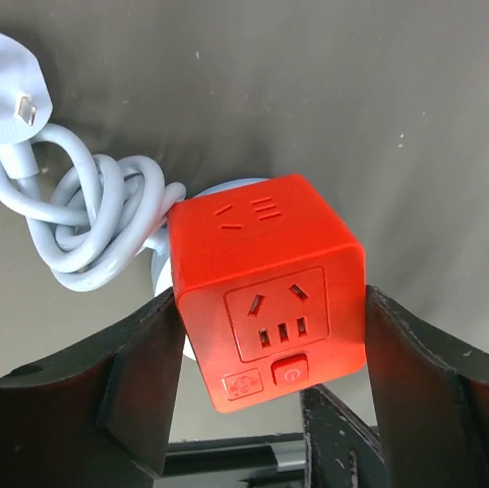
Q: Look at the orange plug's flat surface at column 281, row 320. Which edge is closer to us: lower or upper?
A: Upper.
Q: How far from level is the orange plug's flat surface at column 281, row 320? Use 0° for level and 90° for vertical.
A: 5°.
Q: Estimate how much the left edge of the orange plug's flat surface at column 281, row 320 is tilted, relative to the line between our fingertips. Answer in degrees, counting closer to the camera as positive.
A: 15
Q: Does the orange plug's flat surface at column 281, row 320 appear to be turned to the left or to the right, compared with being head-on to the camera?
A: Right.
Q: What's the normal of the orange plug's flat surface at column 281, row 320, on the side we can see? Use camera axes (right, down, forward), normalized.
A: [0.19, 0.44, -0.88]
